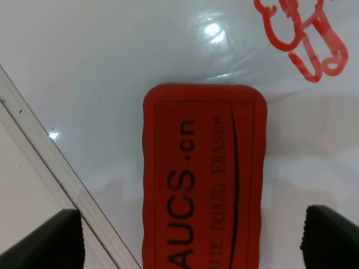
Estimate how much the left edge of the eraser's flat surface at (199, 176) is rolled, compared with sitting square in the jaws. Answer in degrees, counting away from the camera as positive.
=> 3
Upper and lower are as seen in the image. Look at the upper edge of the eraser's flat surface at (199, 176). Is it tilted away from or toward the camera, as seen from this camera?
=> Toward the camera
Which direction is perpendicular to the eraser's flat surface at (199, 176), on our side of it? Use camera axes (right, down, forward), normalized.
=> [-0.07, 0.17, -0.98]
